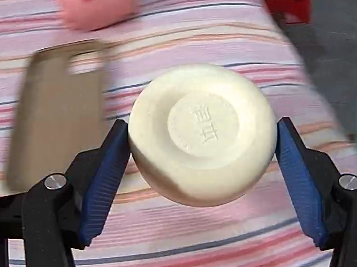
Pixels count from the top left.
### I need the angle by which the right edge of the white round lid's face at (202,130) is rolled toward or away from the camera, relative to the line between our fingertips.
away from the camera by 1°

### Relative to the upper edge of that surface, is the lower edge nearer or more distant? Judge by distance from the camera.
nearer

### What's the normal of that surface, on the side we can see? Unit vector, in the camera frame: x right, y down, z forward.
[-0.04, -0.38, -0.93]

